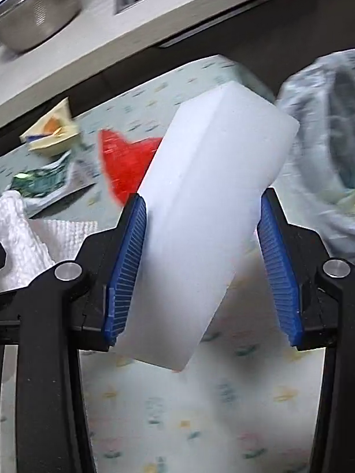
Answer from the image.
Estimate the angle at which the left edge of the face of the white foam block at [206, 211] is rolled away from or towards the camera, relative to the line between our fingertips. 8° towards.
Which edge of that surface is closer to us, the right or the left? Left.
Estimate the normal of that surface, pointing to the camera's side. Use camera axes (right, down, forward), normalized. x=0.07, y=0.19, z=-0.98
